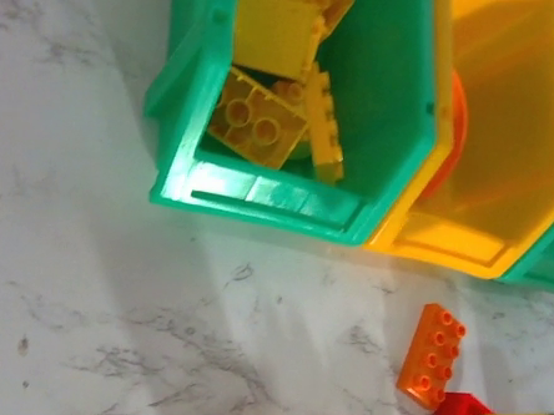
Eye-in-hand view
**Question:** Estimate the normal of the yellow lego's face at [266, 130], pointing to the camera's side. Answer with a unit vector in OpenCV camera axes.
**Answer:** (-0.17, 0.10, -0.98)

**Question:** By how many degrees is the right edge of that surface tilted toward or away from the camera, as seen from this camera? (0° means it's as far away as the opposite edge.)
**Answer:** Toward by 11 degrees

